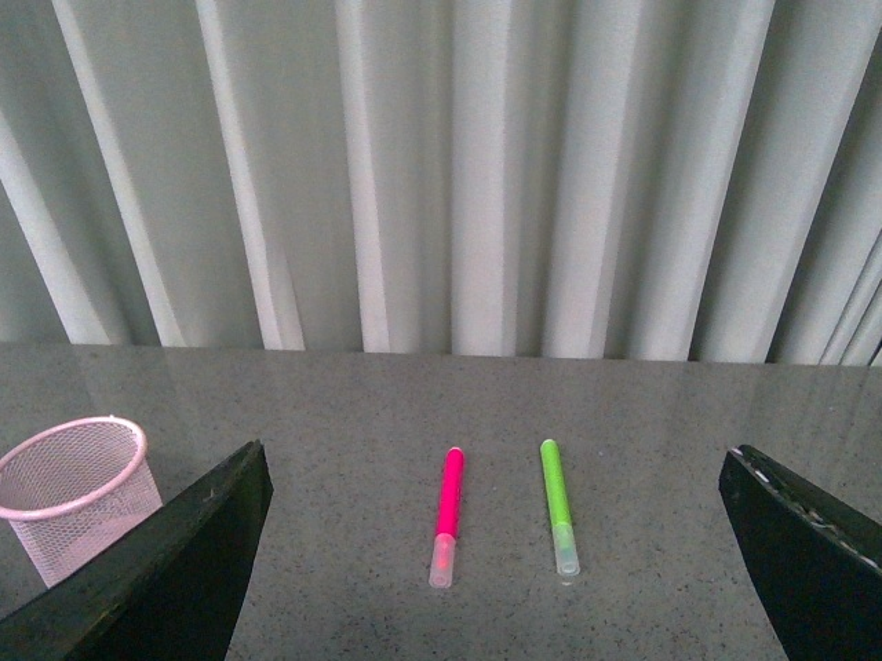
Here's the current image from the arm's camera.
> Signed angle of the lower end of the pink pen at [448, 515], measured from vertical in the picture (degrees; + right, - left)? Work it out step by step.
Ends: lower [439, 587]; upper [456, 447]
Result: -7
